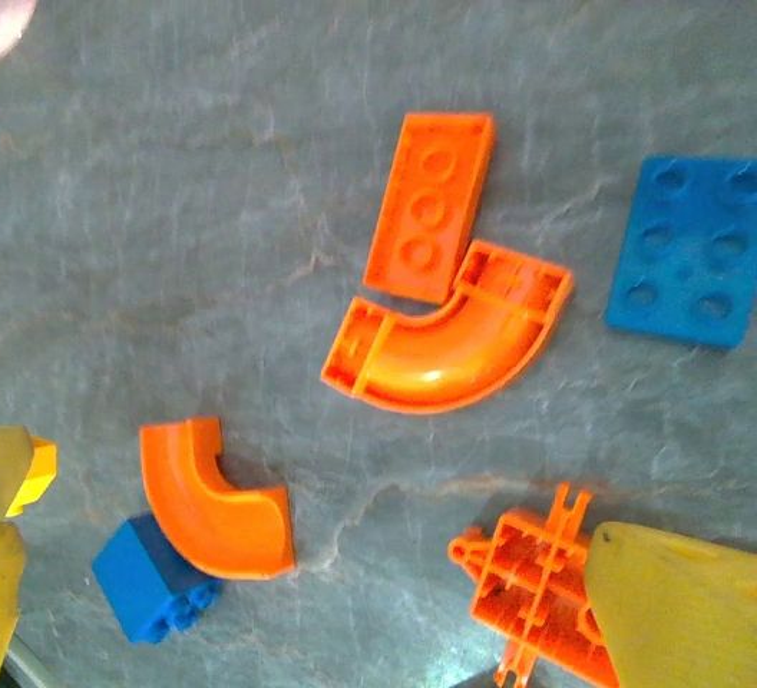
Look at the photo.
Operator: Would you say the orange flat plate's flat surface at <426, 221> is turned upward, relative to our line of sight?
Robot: Yep
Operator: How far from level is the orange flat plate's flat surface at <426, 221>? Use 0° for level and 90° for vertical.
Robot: 2 deg
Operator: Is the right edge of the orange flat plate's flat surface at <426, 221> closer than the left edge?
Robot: Yep
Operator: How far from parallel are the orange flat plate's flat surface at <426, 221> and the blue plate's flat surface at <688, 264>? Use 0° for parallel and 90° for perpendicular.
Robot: 1 deg
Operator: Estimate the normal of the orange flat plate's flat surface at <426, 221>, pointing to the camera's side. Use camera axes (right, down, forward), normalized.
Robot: [-0.39, -0.10, -0.92]
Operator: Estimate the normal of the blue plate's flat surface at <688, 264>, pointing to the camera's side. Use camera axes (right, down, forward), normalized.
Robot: [-0.40, -0.12, -0.91]
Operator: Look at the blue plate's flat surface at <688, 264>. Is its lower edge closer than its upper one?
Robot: Yep
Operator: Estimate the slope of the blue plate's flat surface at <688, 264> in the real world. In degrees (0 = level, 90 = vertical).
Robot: 1 deg
